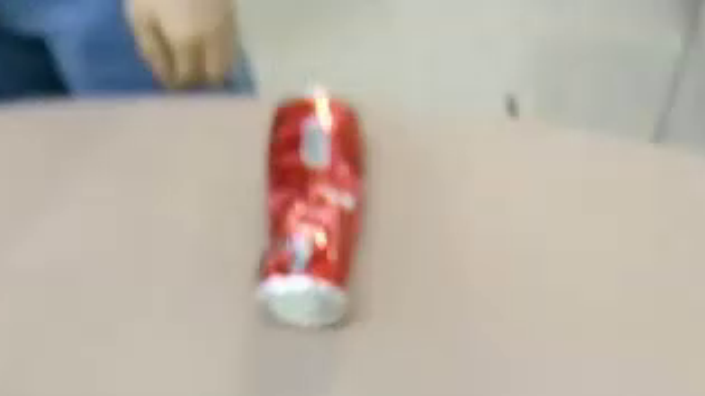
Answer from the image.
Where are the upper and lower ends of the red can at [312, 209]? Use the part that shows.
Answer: [322, 93] and [300, 326]
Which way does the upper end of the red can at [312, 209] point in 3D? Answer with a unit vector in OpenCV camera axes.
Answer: [0.08, -0.87, 0.50]
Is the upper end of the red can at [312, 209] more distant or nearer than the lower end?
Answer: more distant
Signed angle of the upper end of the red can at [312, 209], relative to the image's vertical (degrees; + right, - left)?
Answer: 5
